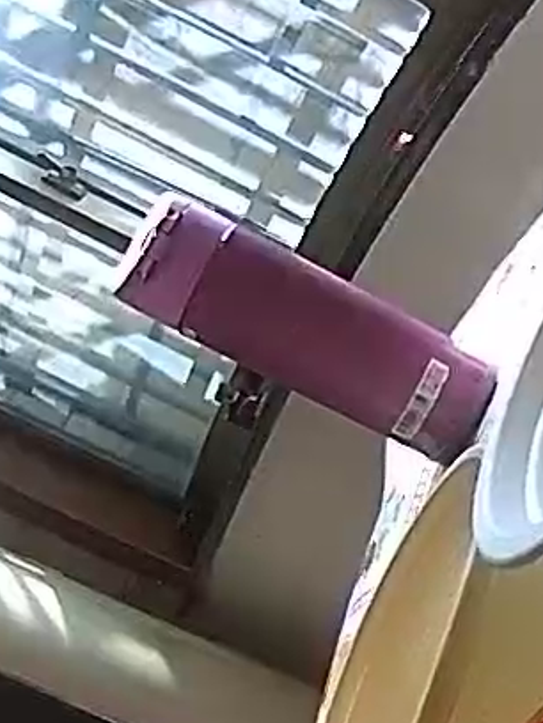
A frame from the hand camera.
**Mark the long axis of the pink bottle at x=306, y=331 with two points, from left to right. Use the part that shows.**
x=137, y=236 and x=479, y=428

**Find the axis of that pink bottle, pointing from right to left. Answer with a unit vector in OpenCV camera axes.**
(-0.88, -0.48, 0.01)

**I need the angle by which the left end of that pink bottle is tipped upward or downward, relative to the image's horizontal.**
29° upward

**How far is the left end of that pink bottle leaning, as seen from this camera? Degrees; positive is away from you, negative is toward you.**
0

